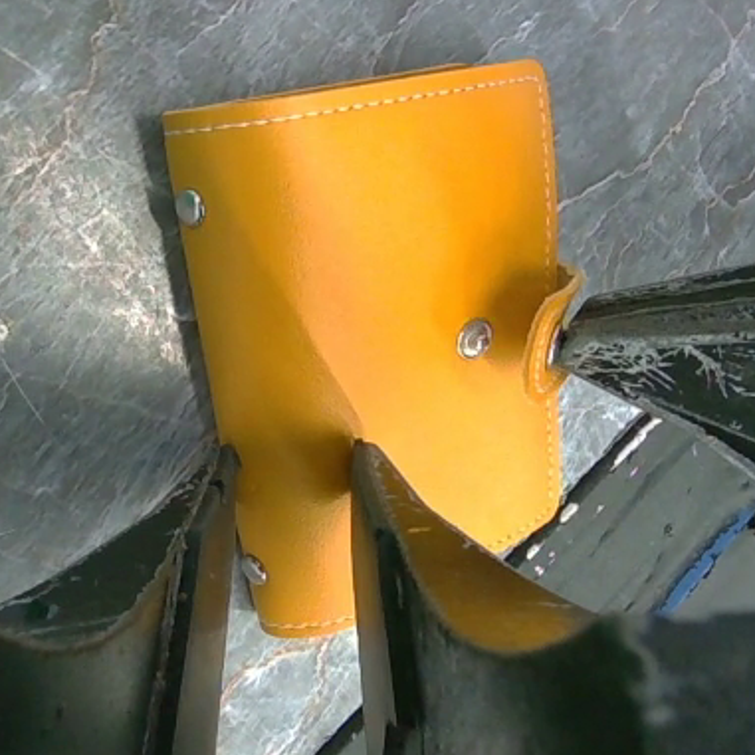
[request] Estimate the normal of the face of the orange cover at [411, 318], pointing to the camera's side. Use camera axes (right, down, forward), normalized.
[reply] [0.52, 0.27, -0.81]
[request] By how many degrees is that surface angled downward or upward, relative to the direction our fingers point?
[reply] 33° up
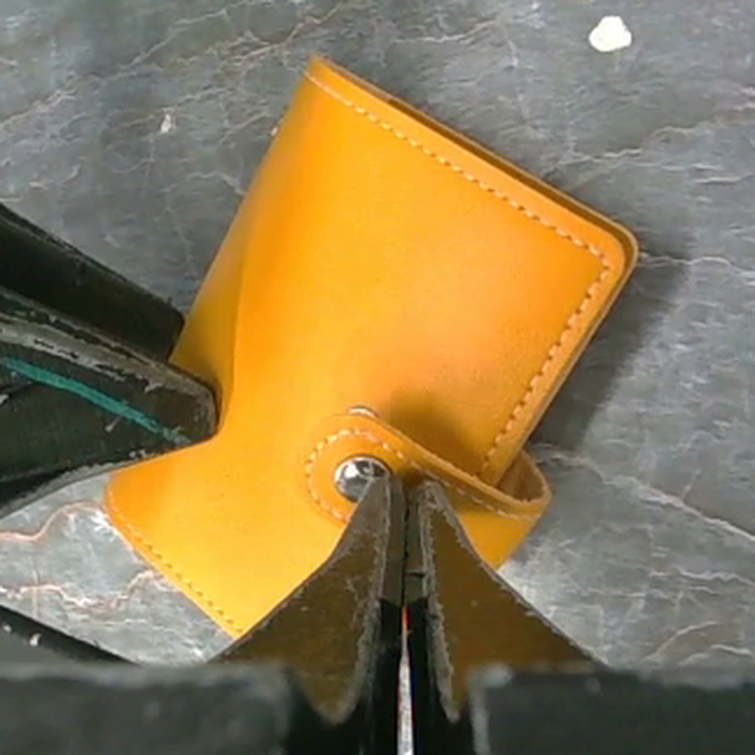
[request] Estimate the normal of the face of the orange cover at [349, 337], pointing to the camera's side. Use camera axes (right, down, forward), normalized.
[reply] [-0.50, 0.04, -0.87]
